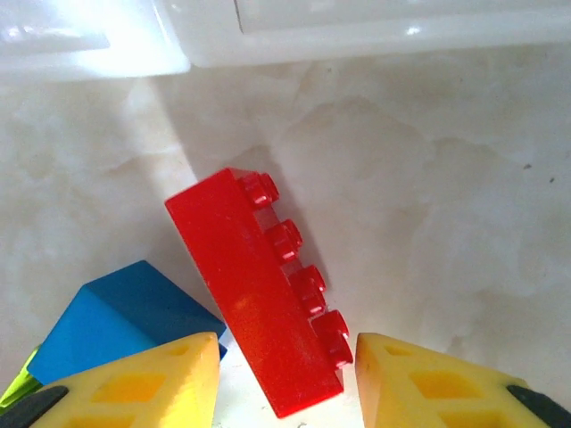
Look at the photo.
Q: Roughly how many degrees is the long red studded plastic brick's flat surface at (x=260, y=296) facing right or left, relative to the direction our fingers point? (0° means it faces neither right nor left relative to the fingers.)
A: 1 degree left
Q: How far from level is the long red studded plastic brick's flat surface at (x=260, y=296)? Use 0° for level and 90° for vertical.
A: 6 degrees
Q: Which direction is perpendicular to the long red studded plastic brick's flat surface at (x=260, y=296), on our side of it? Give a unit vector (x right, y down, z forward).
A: x=-0.02, y=0.04, z=-1.00
